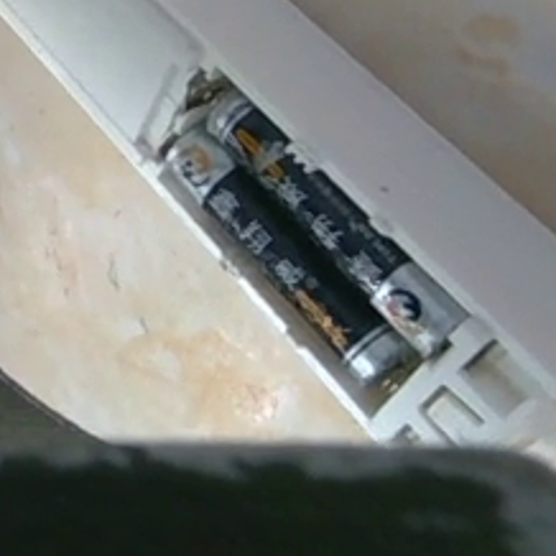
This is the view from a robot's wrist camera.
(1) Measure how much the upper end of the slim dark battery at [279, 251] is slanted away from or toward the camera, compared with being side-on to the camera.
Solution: away by 16°
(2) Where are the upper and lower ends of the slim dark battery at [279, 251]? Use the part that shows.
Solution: [176, 140] and [392, 373]
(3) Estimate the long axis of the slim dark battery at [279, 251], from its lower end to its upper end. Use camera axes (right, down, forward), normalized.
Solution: x=-0.63, y=-0.73, z=0.26
